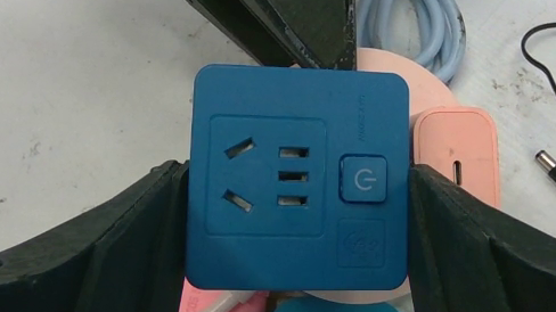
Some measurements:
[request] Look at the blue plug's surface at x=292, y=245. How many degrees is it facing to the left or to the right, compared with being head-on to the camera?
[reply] Right by 5°.
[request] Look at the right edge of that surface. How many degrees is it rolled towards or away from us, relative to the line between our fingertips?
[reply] Away by 6°.
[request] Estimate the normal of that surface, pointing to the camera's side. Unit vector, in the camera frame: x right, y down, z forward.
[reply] (0.05, -0.06, -1.00)
